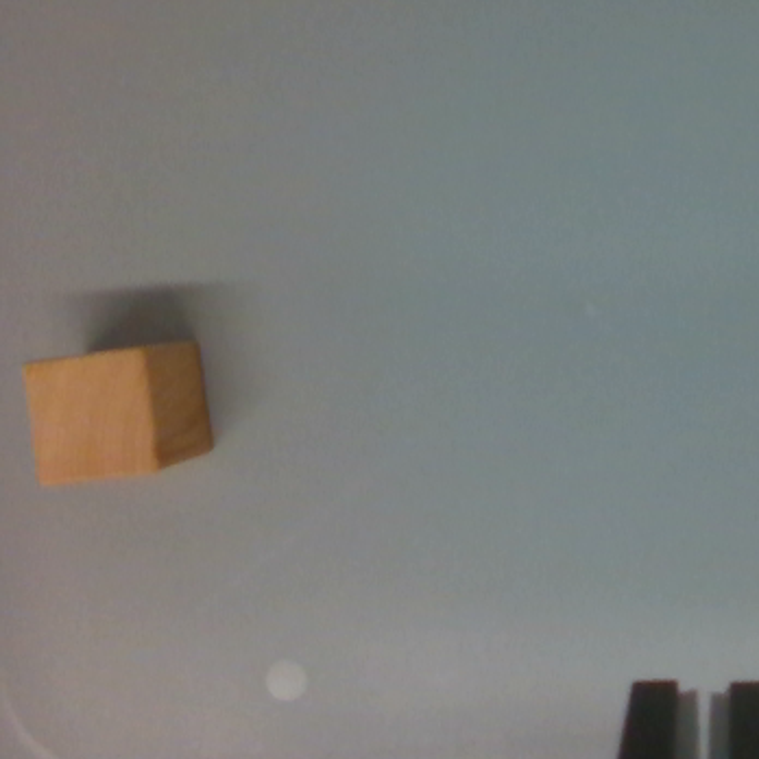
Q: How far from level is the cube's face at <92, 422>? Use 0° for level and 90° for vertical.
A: 1 degree.
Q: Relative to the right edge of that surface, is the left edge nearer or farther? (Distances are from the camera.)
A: Farther.
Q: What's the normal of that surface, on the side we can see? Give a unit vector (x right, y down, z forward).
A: (-0.30, 0.09, -0.95)
